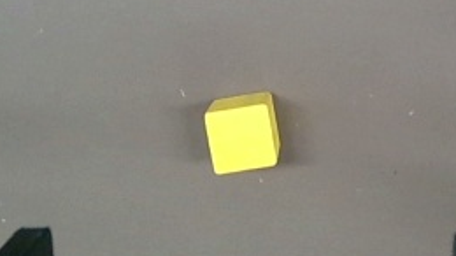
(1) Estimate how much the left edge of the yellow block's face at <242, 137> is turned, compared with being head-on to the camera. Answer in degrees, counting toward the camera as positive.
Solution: -7
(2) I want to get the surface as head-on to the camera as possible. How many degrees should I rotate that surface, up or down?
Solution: Turn it 14° up
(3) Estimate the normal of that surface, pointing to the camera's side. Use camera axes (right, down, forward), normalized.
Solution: [-0.14, 0.23, -0.96]
